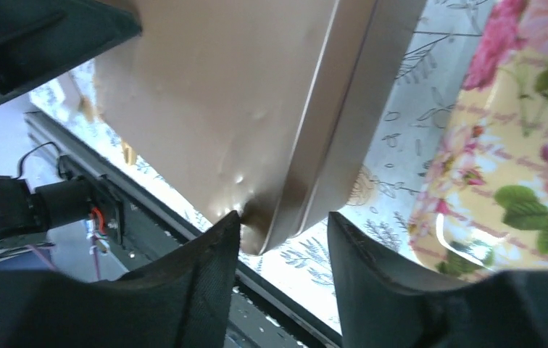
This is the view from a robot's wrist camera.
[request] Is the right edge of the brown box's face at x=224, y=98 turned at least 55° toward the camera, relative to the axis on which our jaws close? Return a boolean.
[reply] false
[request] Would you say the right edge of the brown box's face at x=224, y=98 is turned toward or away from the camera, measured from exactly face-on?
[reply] toward
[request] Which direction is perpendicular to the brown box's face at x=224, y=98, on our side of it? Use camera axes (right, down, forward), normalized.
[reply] (-0.66, 0.19, -0.72)
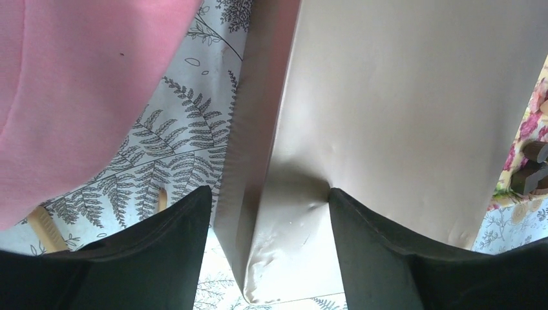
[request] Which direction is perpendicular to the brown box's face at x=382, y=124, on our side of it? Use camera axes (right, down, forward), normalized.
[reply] (0.39, 0.27, -0.88)
